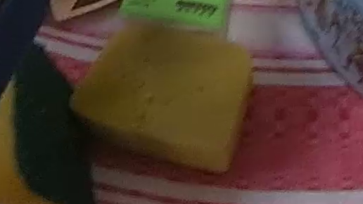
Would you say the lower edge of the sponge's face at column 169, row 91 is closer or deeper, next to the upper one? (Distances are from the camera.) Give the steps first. Normal (right, down, forward): x=-0.16, y=-0.43, z=-0.89
Result: Closer
